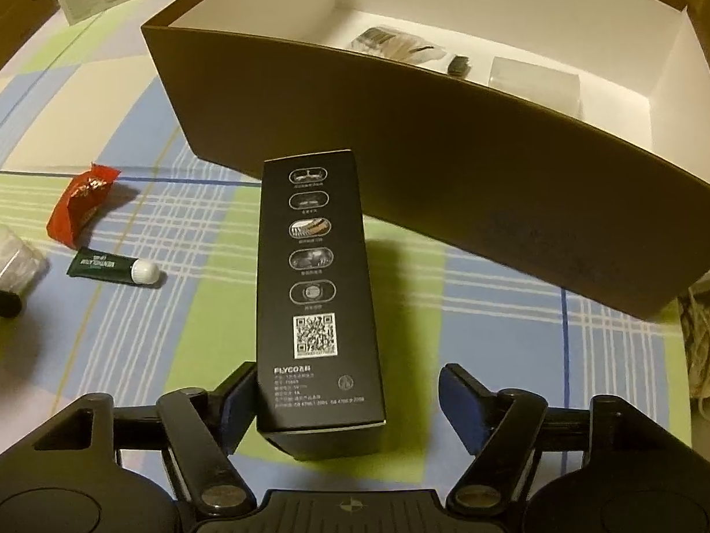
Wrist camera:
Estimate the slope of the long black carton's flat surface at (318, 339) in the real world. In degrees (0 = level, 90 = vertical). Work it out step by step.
Normal (right, down, forward): [-0.06, -0.52, -0.85]
Up: [-0.05, -0.48, -0.88]
Result: 3°
